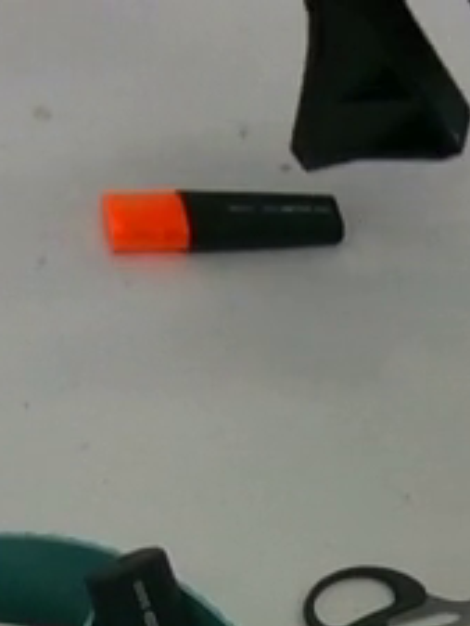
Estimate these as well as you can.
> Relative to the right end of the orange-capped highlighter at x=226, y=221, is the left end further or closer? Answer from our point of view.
closer
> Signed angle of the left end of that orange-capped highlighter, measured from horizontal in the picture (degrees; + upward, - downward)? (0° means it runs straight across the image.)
1
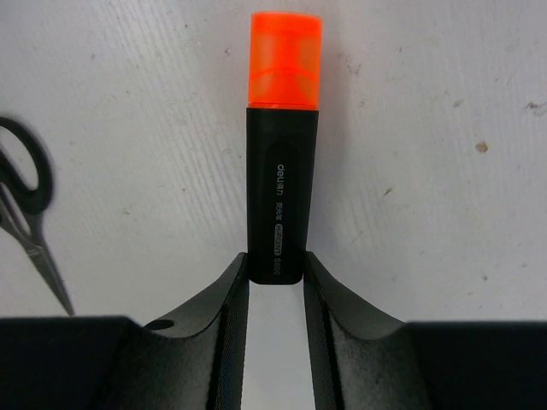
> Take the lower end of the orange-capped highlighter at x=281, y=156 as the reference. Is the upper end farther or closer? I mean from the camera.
closer
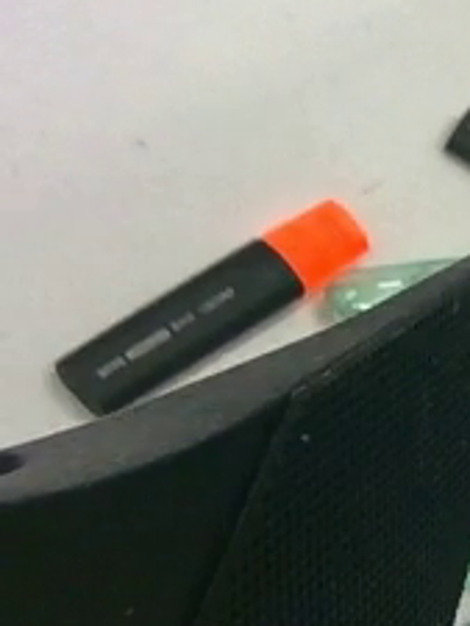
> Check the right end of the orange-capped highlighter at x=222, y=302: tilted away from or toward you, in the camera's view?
away
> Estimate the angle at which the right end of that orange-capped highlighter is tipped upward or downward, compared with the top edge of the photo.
up by 31 deg
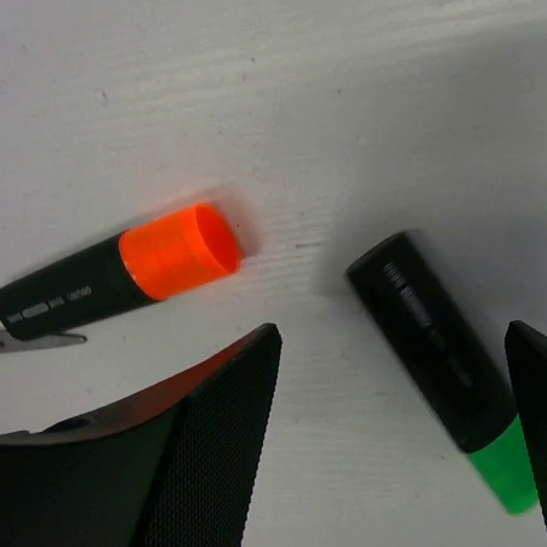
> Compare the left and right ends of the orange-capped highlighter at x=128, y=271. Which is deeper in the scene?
left
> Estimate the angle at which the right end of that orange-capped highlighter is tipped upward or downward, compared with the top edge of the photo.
up by 23 deg
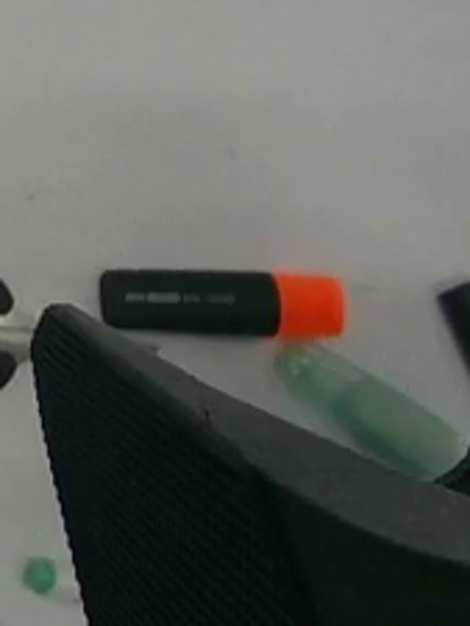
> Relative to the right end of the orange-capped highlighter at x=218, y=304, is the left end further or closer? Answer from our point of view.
closer
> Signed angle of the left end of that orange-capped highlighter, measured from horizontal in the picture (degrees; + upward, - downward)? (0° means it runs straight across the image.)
3
